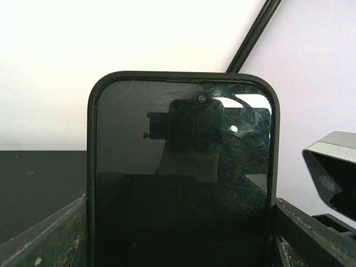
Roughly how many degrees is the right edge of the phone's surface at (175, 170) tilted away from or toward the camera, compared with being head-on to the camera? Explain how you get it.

Normal (right, down, forward): x=0.01, y=0.03, z=-1.00
Result: 0°

